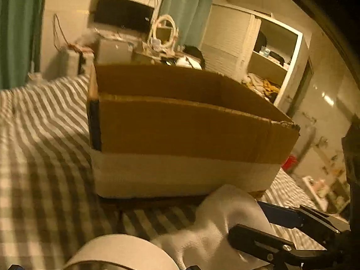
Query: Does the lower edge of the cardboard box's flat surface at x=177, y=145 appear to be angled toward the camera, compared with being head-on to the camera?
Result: No.
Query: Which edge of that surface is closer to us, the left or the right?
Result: Left.
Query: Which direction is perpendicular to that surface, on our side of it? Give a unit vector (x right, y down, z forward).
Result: (0.34, 0.46, -0.82)
